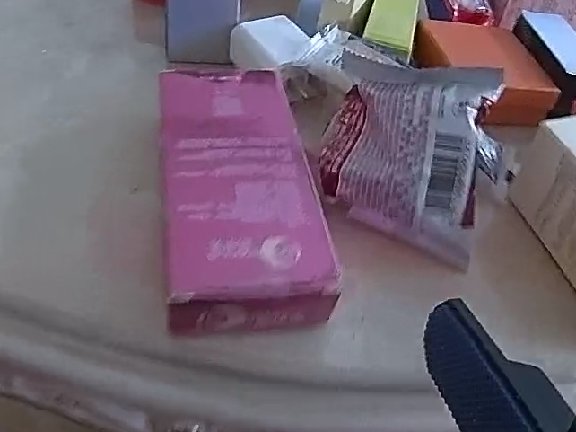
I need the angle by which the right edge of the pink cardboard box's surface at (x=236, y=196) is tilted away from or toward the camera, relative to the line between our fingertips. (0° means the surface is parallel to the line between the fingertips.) away from the camera by 1°
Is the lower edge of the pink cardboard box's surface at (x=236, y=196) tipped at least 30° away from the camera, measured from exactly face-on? nope
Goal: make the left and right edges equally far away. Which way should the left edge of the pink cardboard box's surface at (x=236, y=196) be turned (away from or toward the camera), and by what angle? turn it away from the camera by 6°
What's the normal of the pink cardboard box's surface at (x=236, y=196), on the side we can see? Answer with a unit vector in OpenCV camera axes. x=0.14, y=-0.66, z=-0.74
